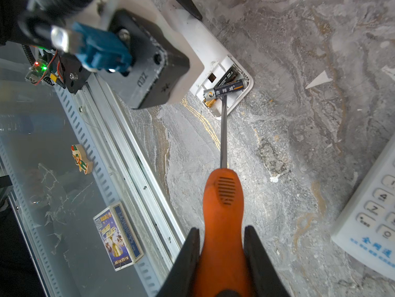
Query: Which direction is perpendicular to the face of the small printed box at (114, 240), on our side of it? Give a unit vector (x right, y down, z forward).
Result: [-0.53, 0.17, -0.83]
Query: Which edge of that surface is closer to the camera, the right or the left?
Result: the right edge
